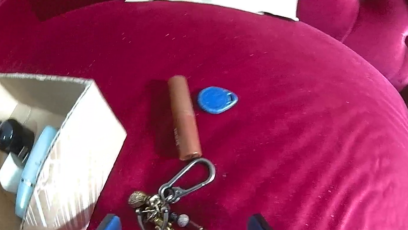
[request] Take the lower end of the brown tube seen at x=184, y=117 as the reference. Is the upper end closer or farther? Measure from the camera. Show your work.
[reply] Ends: upper x=176, y=75; lower x=192, y=159
Axis, lower to upper (right, down, forward): (-0.21, -0.86, 0.47)
Result: farther
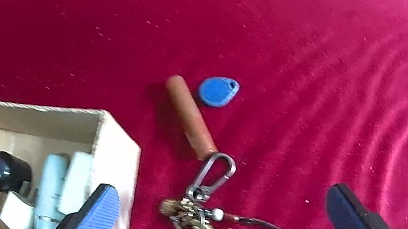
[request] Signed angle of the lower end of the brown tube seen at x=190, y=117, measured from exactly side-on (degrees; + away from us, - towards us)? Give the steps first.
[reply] Ends: lower x=208, y=157; upper x=172, y=76
Axis, upper to lower (right, down, forward): (0.40, 0.84, -0.38)
Result: -24
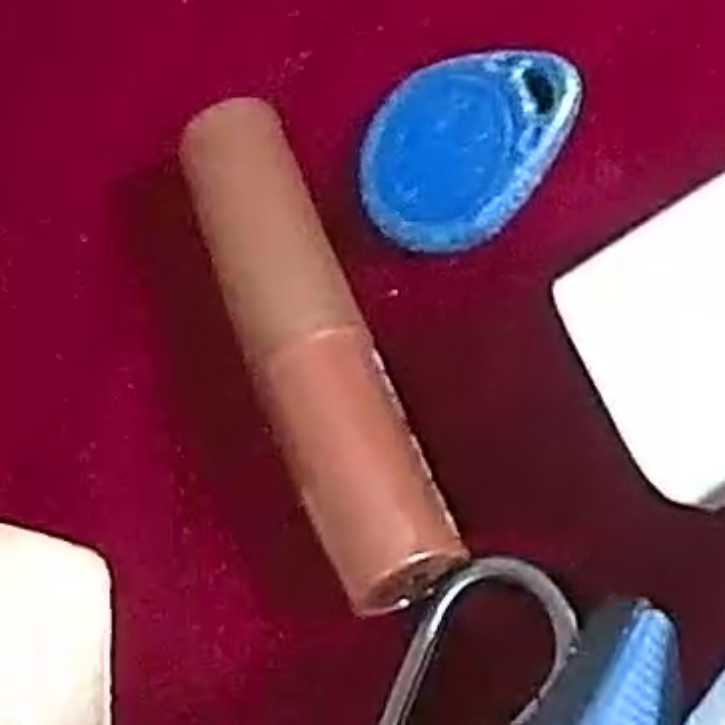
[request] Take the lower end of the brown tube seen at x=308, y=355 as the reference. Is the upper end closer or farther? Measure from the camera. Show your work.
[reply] Ends: upper x=220, y=103; lower x=415, y=599
Axis, lower to upper (right, down, forward): (-0.36, -0.82, 0.43)
Result: farther
